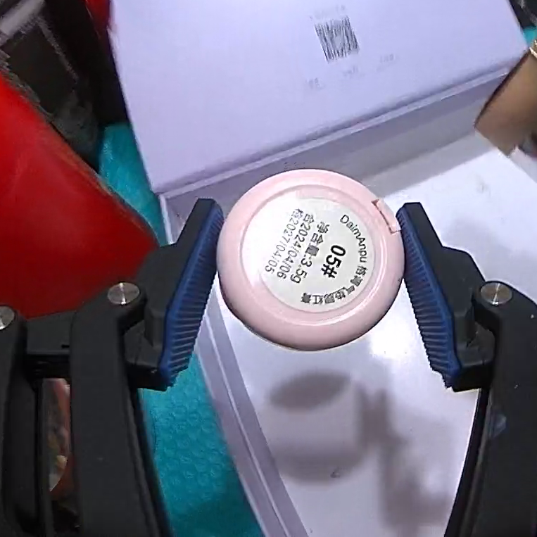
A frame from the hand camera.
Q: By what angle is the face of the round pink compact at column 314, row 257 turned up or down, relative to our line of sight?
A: 12 degrees up
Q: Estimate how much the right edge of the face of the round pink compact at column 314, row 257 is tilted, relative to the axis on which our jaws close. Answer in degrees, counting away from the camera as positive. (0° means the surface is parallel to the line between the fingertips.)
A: 3
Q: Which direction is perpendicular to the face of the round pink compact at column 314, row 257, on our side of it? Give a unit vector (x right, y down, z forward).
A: (-0.02, -0.18, -0.98)
